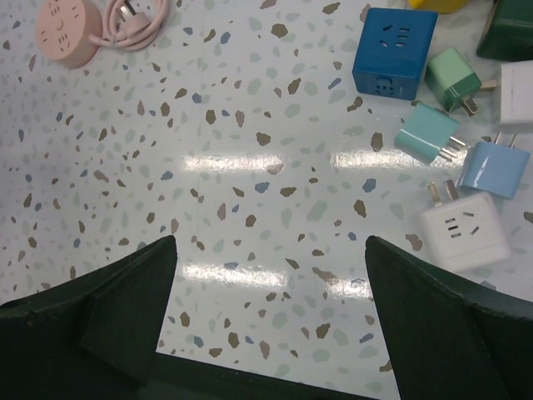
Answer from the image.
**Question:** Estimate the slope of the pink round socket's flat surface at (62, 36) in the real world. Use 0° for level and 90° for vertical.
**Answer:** 1°

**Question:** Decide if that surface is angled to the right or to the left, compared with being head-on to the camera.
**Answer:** left

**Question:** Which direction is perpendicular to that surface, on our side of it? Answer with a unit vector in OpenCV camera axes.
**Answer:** x=-0.35, y=-0.02, z=-0.94

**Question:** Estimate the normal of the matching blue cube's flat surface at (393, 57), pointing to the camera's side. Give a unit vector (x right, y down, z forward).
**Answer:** x=-0.36, y=-0.02, z=-0.93

